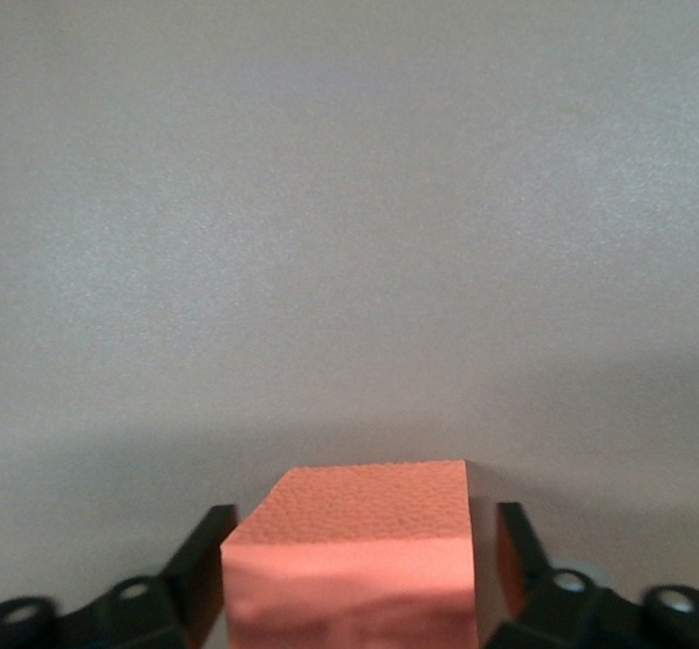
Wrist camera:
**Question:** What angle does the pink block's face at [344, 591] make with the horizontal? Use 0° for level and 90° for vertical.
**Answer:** 3 deg

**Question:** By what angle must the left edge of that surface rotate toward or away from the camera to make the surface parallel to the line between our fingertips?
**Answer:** Turn it 4 deg toward the camera

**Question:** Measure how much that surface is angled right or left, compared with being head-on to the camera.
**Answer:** 10 deg left

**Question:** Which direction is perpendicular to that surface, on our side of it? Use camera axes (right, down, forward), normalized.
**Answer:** (-0.16, 0.01, -0.99)

